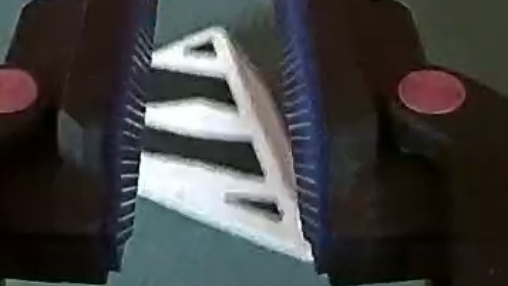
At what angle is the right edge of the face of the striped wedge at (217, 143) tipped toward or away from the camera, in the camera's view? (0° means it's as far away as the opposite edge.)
Toward the camera by 14°
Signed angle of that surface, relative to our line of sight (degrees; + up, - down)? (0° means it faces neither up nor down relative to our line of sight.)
9
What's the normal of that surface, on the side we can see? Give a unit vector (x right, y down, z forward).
x=-0.19, y=-0.16, z=-0.97
